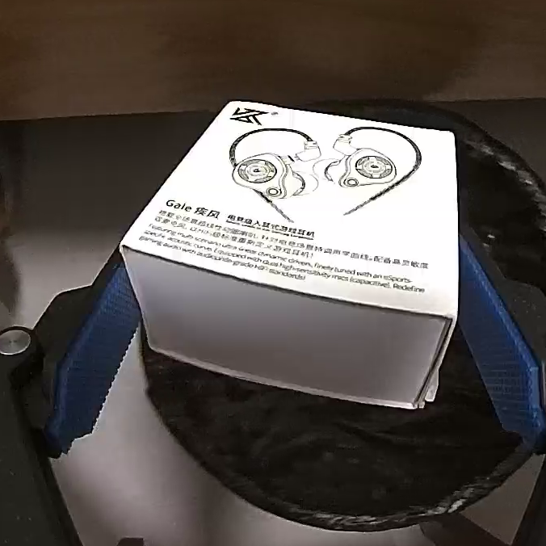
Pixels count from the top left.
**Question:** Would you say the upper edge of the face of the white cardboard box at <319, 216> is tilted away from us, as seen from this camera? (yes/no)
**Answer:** yes

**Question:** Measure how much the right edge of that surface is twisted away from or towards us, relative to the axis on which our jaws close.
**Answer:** 2° away

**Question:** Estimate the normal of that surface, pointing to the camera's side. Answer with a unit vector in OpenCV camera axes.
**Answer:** x=0.02, y=-0.63, z=-0.77

